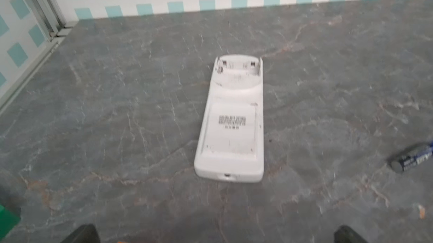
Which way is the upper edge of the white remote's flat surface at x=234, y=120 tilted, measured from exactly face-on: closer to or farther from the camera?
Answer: farther
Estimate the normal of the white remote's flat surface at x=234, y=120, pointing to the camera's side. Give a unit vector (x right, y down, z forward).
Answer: (-0.01, -0.67, -0.75)
